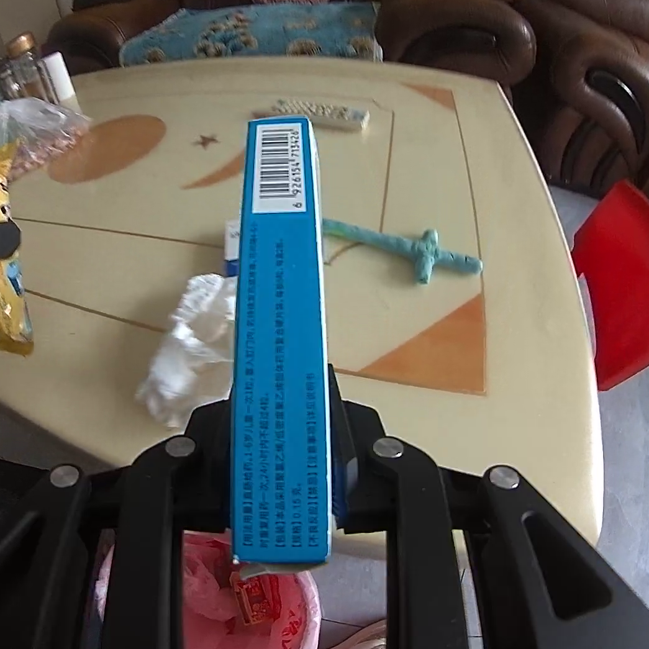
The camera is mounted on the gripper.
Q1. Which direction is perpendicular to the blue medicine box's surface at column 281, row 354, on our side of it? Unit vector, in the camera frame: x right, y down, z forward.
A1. (0.03, -0.36, -0.93)

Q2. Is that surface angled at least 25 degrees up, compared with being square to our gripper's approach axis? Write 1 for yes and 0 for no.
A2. 1

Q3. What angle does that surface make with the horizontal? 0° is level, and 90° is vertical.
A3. 11 degrees

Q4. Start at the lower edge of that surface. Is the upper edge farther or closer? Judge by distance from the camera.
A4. farther

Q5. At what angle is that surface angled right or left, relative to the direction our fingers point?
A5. left by 5 degrees

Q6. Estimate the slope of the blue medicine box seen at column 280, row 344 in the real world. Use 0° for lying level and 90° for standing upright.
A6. 11 degrees

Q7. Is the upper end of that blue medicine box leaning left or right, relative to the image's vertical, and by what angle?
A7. 0 degrees

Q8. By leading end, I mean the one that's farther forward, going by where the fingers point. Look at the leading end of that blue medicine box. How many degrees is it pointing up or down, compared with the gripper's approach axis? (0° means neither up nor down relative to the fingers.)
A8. up by 48 degrees

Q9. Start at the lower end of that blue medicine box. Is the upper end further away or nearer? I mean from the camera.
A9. further away

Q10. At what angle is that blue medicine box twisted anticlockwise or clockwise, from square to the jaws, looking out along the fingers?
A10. 0 degrees

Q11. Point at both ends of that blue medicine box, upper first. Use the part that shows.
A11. column 282, row 116 and column 279, row 569

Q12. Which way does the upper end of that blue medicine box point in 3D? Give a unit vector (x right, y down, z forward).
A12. (-0.04, -0.93, 0.36)

